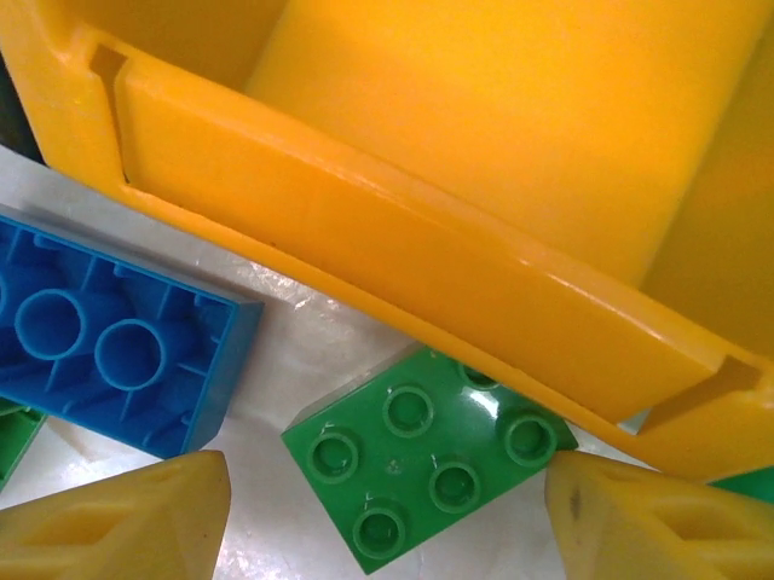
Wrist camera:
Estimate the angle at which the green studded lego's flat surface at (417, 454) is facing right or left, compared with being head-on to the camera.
0 deg
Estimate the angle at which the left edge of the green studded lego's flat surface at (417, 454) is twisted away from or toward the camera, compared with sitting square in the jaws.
Away by 3 deg
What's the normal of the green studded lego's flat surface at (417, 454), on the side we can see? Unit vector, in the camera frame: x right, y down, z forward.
x=-0.06, y=-0.01, z=-1.00
